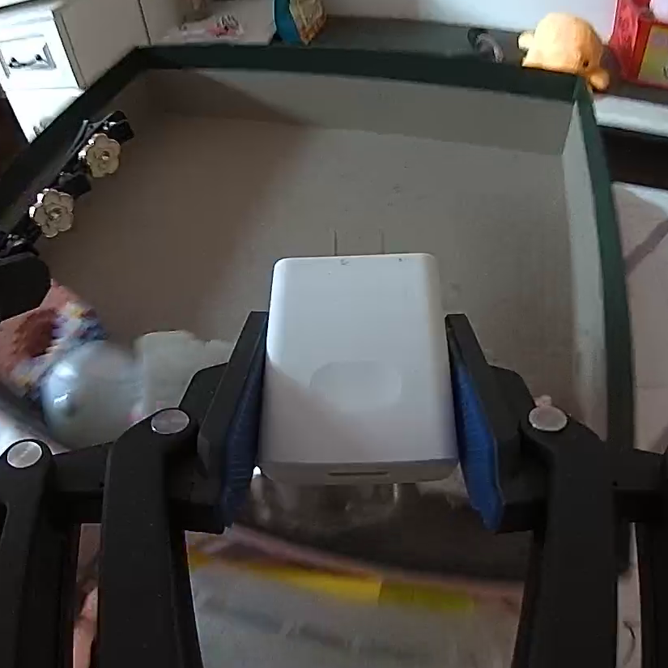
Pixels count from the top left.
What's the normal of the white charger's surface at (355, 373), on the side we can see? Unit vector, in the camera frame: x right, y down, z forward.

[-0.10, -0.49, -0.87]

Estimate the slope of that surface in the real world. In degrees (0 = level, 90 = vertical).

3 degrees

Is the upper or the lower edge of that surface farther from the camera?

upper

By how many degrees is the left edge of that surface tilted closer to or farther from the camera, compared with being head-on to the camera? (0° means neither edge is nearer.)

4 degrees farther

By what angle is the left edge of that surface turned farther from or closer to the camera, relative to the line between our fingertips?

4 degrees farther

